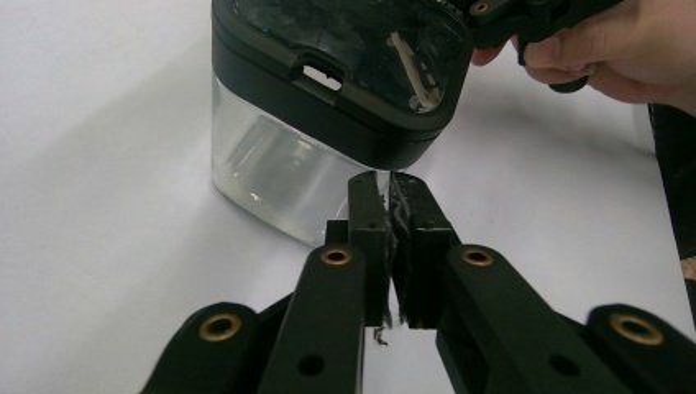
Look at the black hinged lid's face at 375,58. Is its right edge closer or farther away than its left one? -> farther away
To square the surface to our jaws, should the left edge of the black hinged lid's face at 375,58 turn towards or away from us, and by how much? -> turn it 17 degrees away from us
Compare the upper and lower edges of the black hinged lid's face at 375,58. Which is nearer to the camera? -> lower
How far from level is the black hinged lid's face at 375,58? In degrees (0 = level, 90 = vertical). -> 3 degrees
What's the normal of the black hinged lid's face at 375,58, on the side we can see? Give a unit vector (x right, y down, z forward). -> (0.30, -0.48, -0.83)
